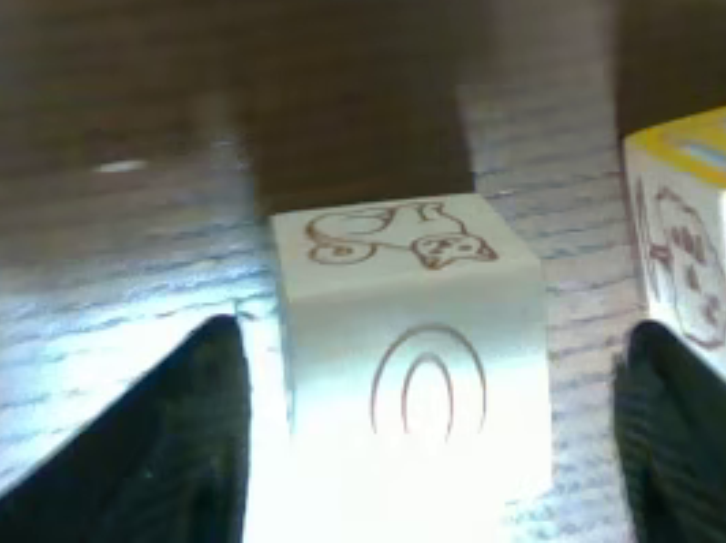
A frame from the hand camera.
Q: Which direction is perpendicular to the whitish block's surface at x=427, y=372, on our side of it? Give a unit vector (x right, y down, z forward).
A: (0.11, 0.34, -0.93)
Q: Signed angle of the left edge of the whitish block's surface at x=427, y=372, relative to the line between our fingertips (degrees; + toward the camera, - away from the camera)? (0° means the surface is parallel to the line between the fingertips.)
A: 11
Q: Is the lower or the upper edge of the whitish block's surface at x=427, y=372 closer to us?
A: The upper edge.
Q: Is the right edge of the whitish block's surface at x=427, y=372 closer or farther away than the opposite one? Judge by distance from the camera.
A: Farther away.
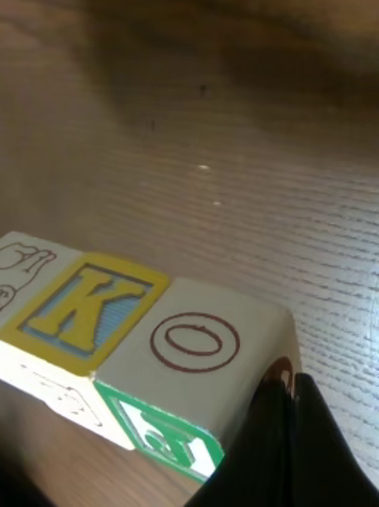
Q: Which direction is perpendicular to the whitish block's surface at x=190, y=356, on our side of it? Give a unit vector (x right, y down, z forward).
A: (-0.23, -0.73, -0.64)
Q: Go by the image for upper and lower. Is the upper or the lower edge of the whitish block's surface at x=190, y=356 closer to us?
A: The lower edge.
